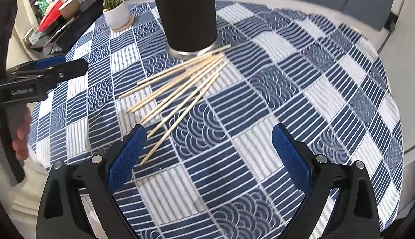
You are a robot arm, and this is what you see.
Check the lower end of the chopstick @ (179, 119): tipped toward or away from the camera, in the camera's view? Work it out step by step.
Ends: lower (140, 165); upper (219, 73)
Axis, upper to lower (right, down, forward): x=-0.59, y=0.76, z=-0.25
Result: toward
